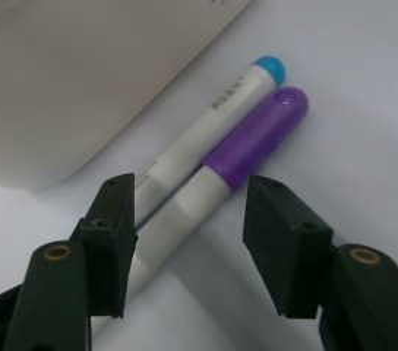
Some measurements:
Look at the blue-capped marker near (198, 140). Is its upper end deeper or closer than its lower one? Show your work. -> Ends: upper (278, 60); lower (125, 213)
Axis, lower to upper (right, down, forward): [0.69, -0.71, 0.15]
Result: Deeper
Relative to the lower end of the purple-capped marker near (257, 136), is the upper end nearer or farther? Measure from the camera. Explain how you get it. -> Ends: upper (300, 89); lower (219, 178)
Axis, lower to upper (right, down, forward): [0.67, -0.72, 0.19]
Result: Farther
